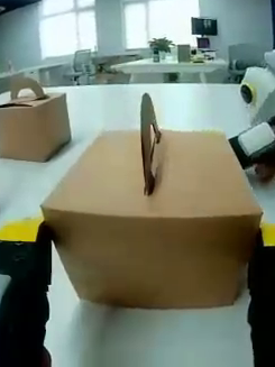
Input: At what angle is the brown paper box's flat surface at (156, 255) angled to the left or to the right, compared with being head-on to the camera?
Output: to the left by 4°
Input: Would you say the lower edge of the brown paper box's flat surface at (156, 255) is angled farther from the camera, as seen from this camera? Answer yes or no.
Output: yes
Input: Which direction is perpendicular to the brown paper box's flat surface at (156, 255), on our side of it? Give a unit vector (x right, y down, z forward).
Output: (-0.12, 0.52, -0.84)
